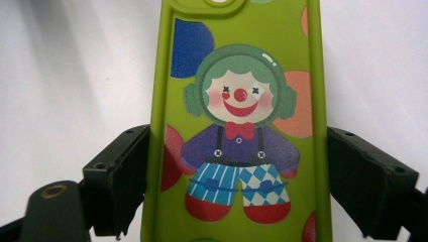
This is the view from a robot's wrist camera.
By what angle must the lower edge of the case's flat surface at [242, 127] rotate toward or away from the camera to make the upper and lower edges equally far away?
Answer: Turn it 6 deg away from the camera.
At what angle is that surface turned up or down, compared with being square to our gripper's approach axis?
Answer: 26 deg up.
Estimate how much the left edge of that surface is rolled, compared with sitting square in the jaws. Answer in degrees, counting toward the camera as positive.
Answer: -2
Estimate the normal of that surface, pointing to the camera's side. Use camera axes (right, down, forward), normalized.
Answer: x=-0.03, y=-0.14, z=-0.99
